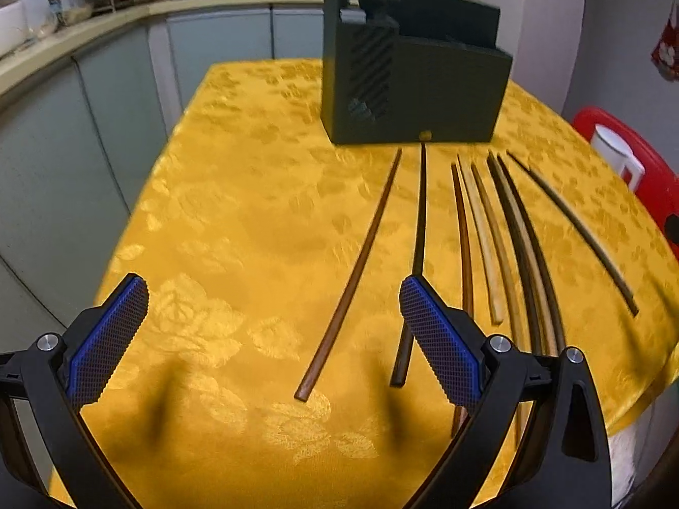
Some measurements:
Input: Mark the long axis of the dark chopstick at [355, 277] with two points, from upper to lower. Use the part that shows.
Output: [399, 148] and [298, 400]
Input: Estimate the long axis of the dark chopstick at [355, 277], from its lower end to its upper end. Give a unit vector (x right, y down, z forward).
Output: [0.32, -0.71, 0.63]
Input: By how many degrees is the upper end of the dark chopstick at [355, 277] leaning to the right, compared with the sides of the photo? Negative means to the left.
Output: 22
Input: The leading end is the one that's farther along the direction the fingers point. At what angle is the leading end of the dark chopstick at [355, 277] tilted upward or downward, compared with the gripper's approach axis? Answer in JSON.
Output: {"direction": "up", "degrees": 26}
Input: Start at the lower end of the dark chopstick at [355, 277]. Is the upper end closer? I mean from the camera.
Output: No
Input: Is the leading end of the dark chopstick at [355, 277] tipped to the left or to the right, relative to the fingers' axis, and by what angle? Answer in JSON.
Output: {"direction": "right", "degrees": 30}
